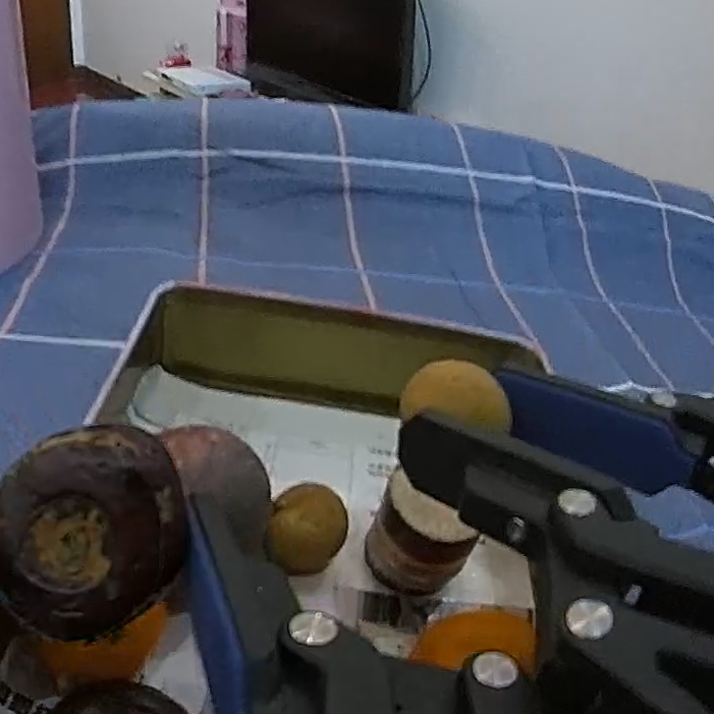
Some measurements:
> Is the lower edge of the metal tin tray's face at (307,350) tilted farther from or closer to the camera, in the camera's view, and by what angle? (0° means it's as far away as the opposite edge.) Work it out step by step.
Normal (right, down, forward): x=-0.02, y=0.61, z=-0.79
Result: 37° farther from the camera
